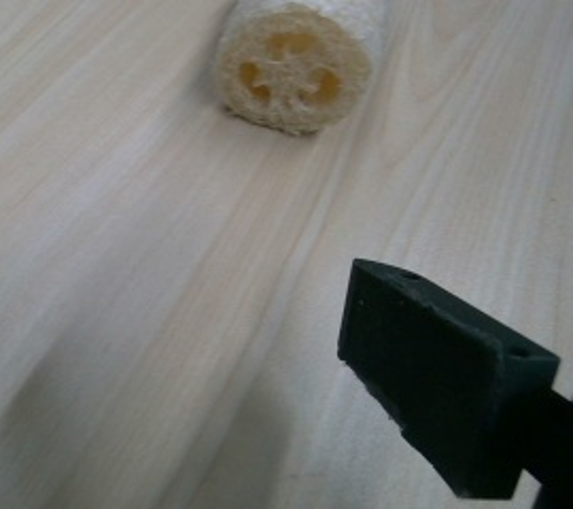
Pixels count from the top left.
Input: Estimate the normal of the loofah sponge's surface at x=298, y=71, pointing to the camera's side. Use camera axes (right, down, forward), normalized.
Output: x=-0.20, y=0.85, z=-0.49
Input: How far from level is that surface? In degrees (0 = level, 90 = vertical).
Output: 86 deg
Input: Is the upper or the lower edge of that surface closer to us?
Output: Upper
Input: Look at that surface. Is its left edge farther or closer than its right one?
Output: Farther
